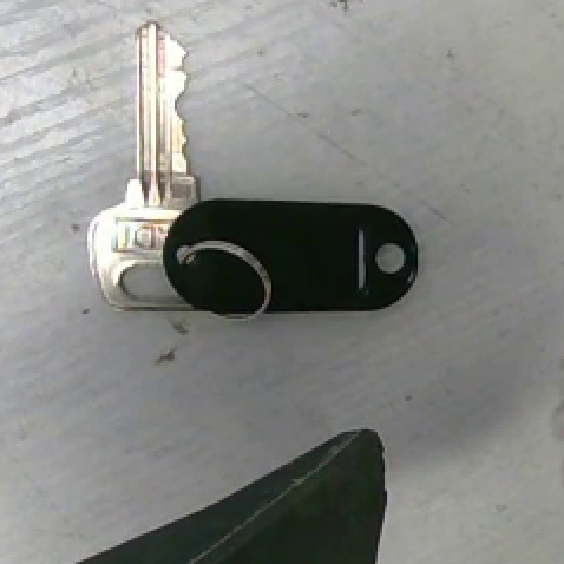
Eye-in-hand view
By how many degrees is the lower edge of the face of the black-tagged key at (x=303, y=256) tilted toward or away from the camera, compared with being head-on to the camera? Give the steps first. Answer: Normal (right, down, forward): [0.17, 0.07, -0.98]
Result: 2° away from the camera
